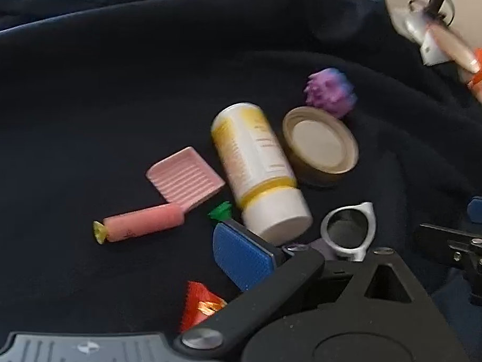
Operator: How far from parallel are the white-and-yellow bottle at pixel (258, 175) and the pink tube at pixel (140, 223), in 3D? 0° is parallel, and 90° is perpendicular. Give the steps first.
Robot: Ends: upper (229, 106); lower (284, 244)
Axis, lower to upper (right, down, forward): (-0.32, -0.81, 0.49)
Other ends: right (185, 213); left (95, 233)
Other axis, left to right: (0.77, -0.18, 0.61)
Result: 79°
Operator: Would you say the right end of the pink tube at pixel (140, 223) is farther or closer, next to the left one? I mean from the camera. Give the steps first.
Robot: Ends: right (185, 213); left (95, 233)
Axis, left to right (right, down, forward): (0.77, -0.18, 0.61)
Result: farther
